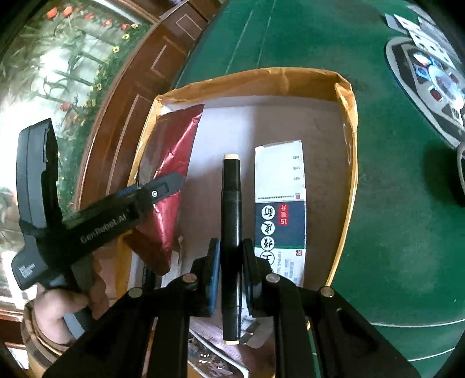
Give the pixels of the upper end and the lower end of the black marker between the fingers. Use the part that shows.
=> x=230, y=154 and x=231, y=344
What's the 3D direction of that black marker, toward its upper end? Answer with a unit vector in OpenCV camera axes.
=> x=-0.01, y=-0.95, z=0.32
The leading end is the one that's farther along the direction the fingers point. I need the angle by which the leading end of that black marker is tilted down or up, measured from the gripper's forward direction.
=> 59° up
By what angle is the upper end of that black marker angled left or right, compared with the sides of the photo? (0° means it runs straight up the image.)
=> 0°
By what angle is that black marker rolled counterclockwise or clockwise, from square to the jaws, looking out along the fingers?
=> 0°
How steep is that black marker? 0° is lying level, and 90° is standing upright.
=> 5°
